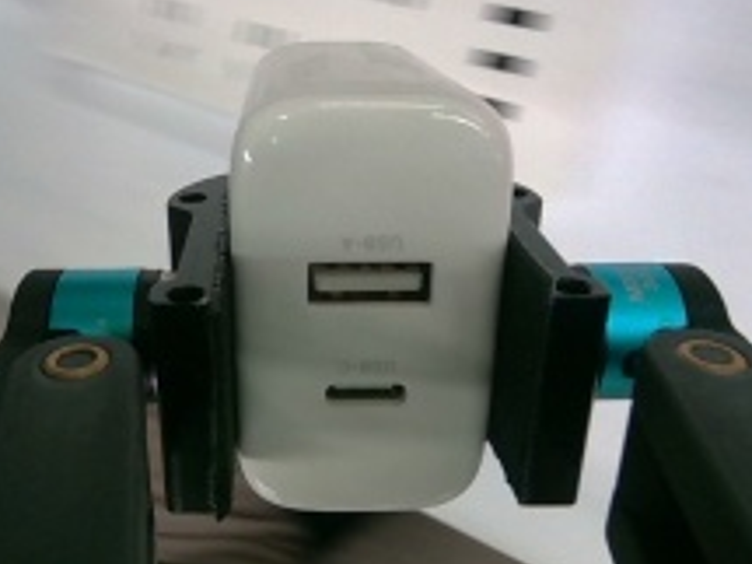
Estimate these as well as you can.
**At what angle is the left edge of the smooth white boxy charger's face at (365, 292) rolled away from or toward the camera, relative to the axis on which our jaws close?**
1 degree away.

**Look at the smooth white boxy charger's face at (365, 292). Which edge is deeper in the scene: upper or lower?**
Lower.

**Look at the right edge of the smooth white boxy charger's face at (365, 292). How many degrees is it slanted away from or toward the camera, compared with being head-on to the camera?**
6 degrees away.

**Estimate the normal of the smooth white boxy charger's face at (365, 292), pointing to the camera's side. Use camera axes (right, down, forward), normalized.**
x=0.12, y=0.36, z=-0.93

